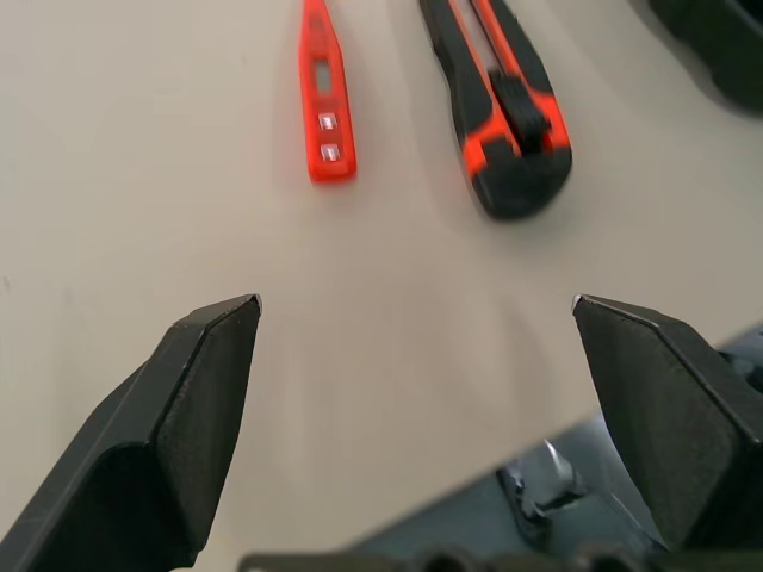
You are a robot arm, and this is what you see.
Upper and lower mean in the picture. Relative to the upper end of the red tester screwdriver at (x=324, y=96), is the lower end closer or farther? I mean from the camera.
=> closer
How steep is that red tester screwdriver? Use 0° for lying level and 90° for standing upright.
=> 2 degrees
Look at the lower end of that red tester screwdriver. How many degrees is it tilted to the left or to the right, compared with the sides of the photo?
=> 6 degrees to the right
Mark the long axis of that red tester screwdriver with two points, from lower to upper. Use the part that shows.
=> (x=333, y=182) and (x=313, y=0)
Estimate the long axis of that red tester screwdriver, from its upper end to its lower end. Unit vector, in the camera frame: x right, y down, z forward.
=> (0.13, 0.94, -0.33)
